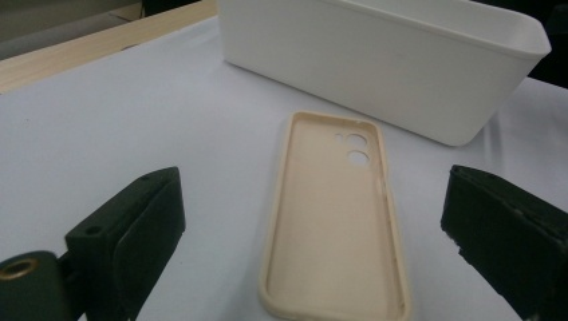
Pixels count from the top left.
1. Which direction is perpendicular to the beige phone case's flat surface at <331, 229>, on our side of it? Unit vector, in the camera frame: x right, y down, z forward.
x=0.12, y=-0.70, z=-0.71
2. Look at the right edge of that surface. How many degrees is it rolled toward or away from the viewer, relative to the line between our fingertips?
7° away
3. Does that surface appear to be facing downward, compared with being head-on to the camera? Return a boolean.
false
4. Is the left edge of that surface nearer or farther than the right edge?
nearer
